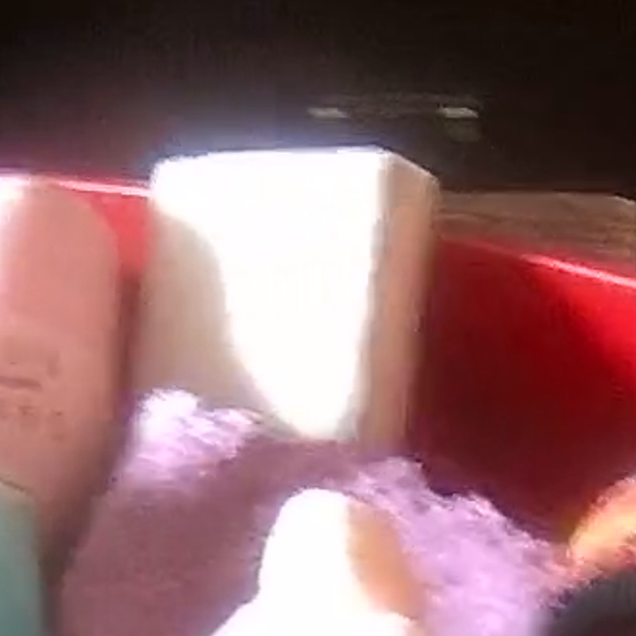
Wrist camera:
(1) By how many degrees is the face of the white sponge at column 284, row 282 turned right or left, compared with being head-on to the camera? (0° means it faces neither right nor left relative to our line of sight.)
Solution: left by 26°
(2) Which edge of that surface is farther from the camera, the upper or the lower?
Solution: upper
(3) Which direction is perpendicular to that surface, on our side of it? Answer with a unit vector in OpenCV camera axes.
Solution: (-0.41, -0.18, -0.89)
